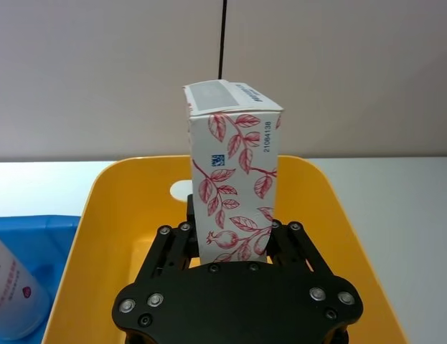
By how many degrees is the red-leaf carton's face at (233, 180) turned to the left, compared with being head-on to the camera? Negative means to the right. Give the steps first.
Normal (right, down, forward): [0.06, 0.50, -0.86]
Result: -6
